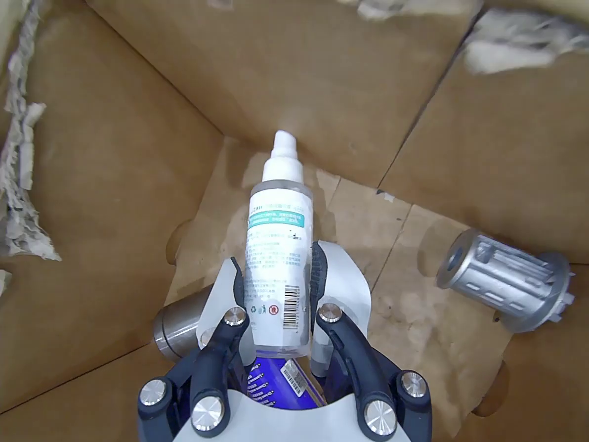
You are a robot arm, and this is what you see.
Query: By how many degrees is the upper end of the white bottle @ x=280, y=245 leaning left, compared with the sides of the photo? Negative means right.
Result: -2
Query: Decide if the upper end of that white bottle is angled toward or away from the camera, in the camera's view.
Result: away
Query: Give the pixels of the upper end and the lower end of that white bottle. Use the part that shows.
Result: x=284, y=130 and x=275, y=358
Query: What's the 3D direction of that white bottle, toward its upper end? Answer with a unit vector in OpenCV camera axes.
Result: (0.02, -0.89, 0.46)
